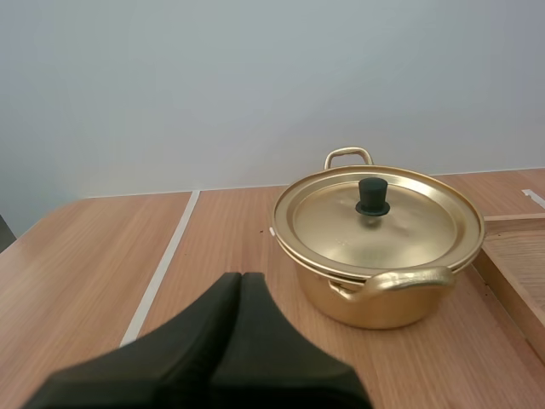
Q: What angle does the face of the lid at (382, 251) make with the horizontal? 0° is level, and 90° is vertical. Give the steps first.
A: Normal (right, down, forward): [-0.09, -0.87, -0.49]
Up: [-0.09, -0.86, -0.50]
Result: 1°
